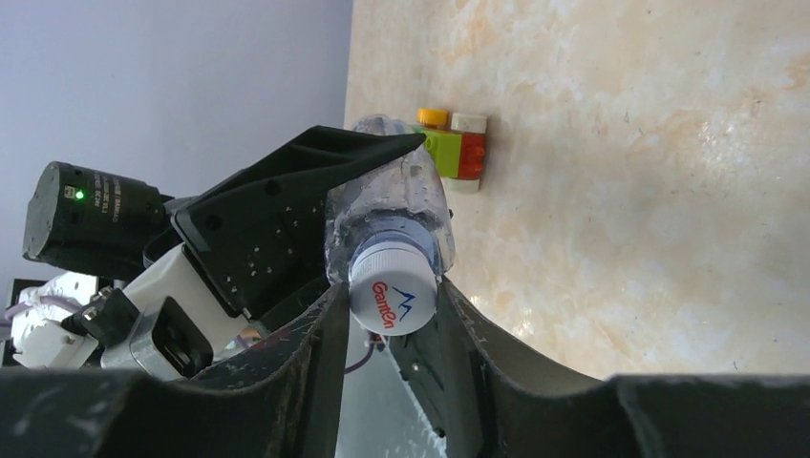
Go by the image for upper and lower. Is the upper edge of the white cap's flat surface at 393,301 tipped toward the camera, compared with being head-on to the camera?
Yes

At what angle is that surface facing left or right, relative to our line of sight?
1 degree right

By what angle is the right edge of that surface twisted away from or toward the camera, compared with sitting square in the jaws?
2 degrees away

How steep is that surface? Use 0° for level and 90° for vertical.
69 degrees

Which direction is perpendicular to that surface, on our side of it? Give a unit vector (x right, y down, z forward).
(0.04, 0.44, -0.90)

